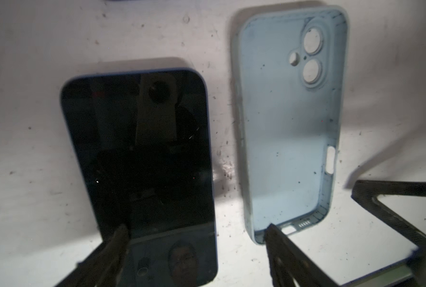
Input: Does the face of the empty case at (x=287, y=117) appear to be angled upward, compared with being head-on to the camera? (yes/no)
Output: no
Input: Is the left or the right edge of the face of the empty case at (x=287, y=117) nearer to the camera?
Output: the left edge
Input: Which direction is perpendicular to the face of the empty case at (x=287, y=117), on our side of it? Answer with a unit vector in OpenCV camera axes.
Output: [0.34, 0.26, -0.91]
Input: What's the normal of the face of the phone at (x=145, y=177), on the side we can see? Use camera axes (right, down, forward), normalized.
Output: [0.30, 0.29, -0.91]
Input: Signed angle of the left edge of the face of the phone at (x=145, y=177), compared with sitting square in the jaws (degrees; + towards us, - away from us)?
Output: 11
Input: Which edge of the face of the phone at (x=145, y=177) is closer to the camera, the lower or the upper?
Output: the upper edge
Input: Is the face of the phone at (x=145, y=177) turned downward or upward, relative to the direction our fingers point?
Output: upward
